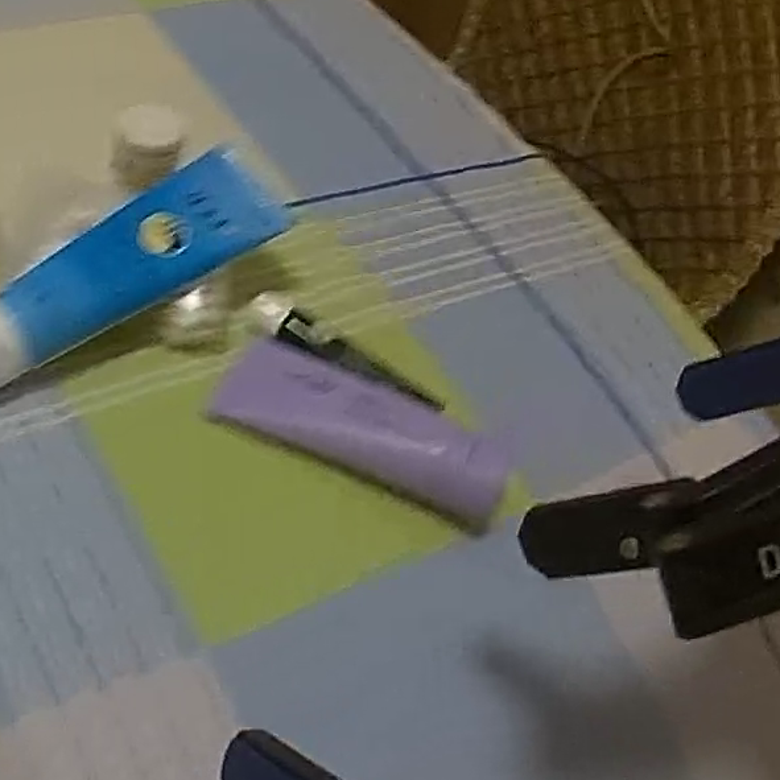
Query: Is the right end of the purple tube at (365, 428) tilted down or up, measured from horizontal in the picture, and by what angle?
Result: 27 deg down
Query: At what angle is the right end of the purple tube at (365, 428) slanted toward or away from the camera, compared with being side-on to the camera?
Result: 13 deg toward
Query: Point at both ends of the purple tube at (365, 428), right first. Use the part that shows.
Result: (500, 498) and (227, 360)
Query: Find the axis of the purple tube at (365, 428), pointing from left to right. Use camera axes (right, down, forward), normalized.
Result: x=0.89, y=0.41, z=-0.21
